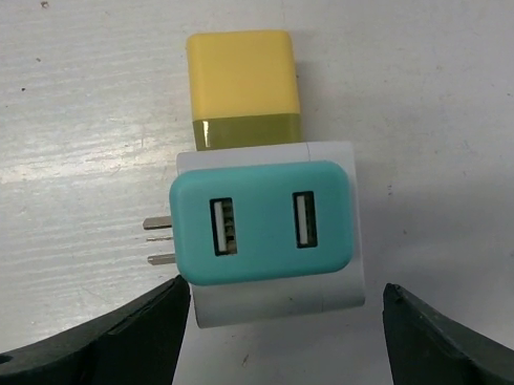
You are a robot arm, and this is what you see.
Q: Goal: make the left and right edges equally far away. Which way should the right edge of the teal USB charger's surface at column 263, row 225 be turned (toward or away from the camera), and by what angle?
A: turn it 4 deg toward the camera
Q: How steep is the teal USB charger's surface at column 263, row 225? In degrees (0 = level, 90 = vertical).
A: 3 deg
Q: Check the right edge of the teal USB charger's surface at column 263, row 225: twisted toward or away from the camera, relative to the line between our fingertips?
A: away
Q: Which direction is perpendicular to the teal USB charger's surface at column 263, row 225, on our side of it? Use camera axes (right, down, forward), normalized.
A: [0.06, -0.04, -1.00]
